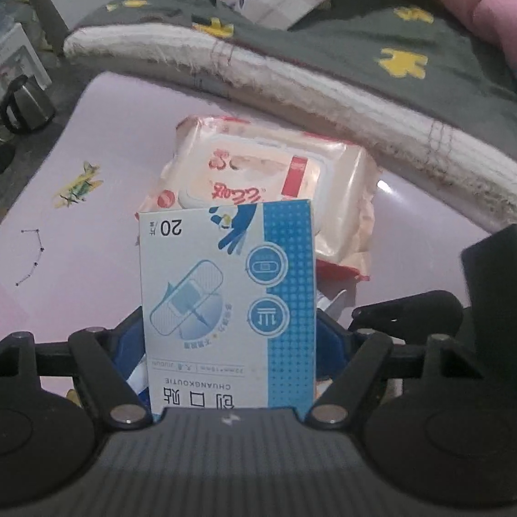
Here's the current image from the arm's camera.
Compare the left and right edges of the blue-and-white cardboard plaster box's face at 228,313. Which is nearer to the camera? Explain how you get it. Normal (right, down, forward): [-0.15, -0.11, -0.98]
Result: right
